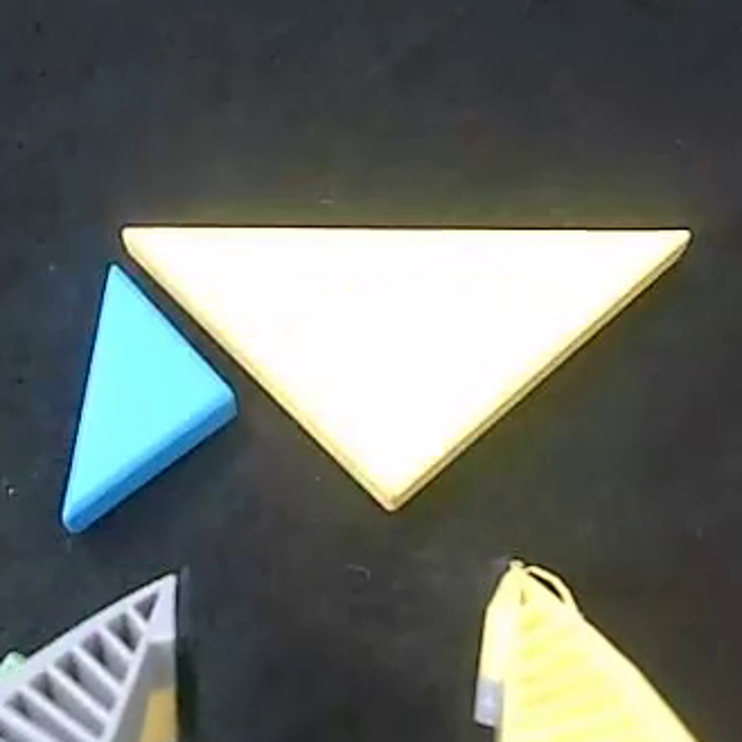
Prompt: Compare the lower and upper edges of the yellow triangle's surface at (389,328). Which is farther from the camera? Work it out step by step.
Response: Normal (right, down, forward): (0.04, -0.43, -0.90)
Result: the upper edge

